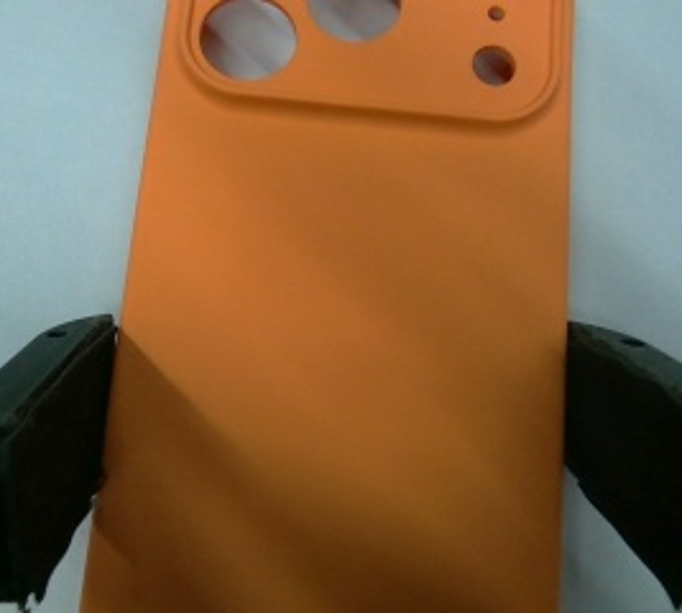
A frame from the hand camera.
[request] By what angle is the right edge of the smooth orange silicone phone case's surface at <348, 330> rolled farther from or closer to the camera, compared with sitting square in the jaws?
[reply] 1 deg closer
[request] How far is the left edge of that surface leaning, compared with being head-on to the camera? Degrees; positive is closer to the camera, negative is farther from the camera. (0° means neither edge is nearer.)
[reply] 6
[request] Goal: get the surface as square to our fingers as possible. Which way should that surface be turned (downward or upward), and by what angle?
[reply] turn it 27 deg down
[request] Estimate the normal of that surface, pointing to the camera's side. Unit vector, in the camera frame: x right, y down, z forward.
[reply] x=0.09, y=-0.15, z=-0.98
